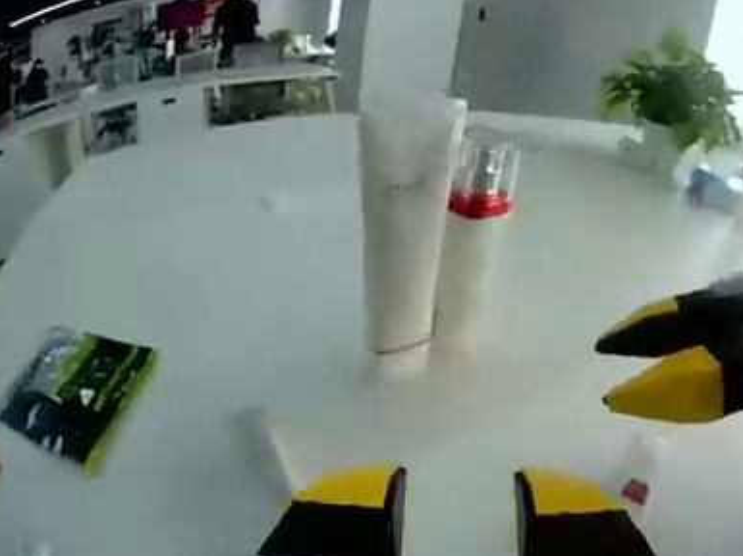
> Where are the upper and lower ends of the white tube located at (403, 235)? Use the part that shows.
(410, 95) and (400, 376)
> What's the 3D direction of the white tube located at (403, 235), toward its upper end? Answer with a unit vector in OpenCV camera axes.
[-0.02, -0.84, -0.54]
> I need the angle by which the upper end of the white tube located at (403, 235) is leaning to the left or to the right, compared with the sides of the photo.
Right by 2 degrees
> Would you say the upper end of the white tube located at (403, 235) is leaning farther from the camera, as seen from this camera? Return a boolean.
False
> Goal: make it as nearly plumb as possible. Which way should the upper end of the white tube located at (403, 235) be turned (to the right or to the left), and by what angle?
Turn it right by 1 degree
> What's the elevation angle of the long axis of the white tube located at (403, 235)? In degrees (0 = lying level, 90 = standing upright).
88 degrees
